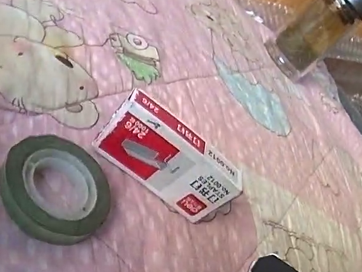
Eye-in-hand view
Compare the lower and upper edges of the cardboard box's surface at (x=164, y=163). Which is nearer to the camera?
Upper
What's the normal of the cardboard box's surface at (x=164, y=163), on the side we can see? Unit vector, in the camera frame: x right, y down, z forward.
x=-0.09, y=0.58, z=-0.81
